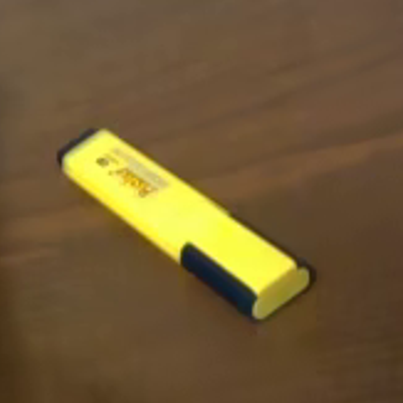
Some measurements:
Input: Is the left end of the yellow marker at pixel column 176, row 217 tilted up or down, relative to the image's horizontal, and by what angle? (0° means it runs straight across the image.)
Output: Up by 37 deg.
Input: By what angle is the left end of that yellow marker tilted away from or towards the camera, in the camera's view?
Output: Away by 42 deg.
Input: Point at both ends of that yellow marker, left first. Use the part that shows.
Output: column 71, row 138 and column 291, row 303
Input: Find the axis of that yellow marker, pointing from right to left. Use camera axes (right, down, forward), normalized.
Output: (-0.61, -0.46, 0.64)
